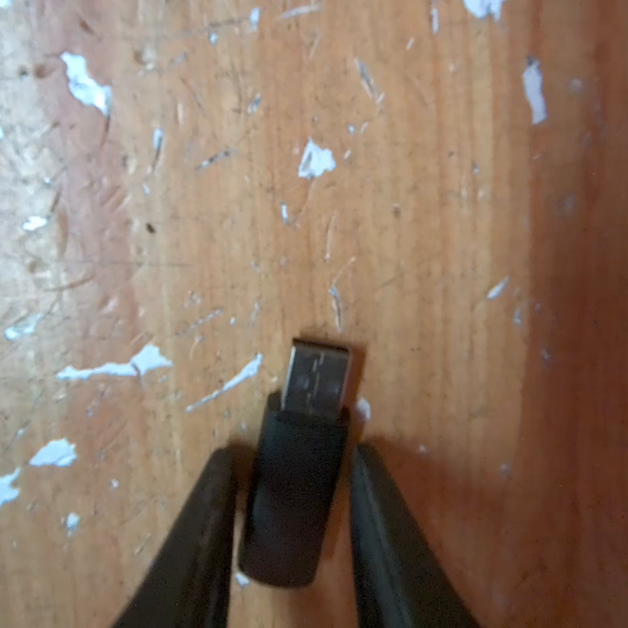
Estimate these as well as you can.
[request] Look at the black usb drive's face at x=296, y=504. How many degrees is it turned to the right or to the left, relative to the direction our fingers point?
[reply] 1 degree right
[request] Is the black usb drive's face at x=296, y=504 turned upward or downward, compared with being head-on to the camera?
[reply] down
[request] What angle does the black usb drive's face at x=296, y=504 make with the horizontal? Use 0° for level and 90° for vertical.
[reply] 1 degree
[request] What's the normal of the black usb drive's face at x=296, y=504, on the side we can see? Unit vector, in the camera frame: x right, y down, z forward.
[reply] (0.05, 0.38, -0.93)
